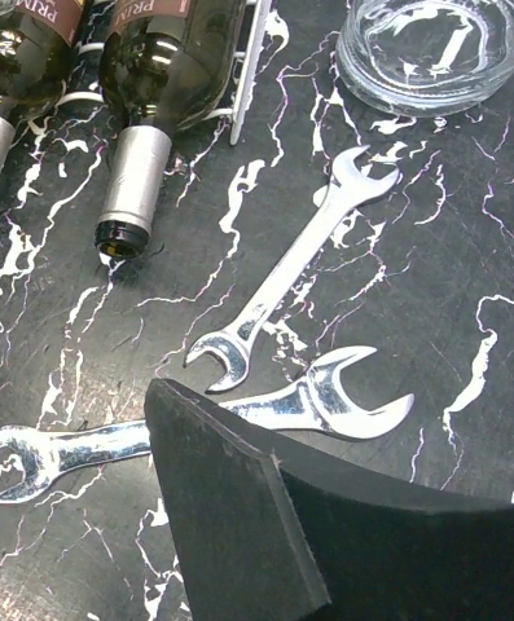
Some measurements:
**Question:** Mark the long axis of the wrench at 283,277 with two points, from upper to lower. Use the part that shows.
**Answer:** 377,150 and 201,387

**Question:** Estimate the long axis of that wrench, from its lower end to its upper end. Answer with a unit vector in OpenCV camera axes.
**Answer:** [0.52, -0.77, 0.37]

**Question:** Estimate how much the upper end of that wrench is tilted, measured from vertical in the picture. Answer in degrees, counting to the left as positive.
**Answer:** -37

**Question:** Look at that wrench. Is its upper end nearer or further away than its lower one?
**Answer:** Further away.

